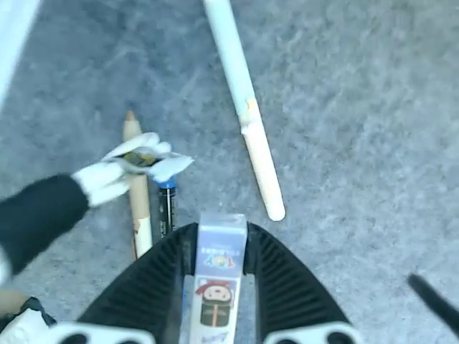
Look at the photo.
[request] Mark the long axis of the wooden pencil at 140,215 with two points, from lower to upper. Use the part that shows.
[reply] 144,257 and 137,175
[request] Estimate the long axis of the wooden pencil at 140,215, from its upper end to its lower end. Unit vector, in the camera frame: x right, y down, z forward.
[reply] [-0.03, 0.91, 0.41]
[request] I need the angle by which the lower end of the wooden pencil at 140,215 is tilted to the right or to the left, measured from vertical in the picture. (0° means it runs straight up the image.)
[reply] 5 degrees right.
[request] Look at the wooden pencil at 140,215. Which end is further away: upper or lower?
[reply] Lower.
